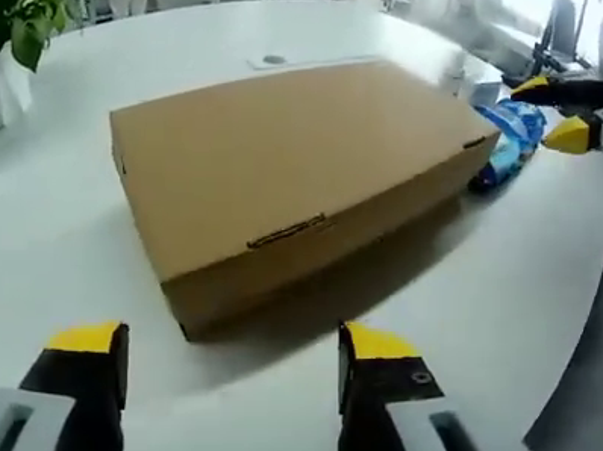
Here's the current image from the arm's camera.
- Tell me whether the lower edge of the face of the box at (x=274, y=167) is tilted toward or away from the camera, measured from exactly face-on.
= Toward.
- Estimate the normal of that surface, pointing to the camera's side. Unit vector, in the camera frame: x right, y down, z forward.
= [0.13, -0.62, -0.77]
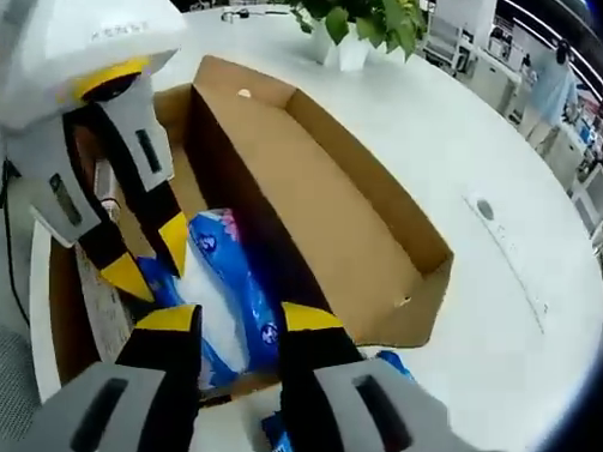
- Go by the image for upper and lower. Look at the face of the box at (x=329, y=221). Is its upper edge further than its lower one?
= Yes.
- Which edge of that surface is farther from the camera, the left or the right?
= Right.
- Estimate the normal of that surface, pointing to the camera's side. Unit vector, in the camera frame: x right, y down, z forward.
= [0.57, -0.64, -0.52]
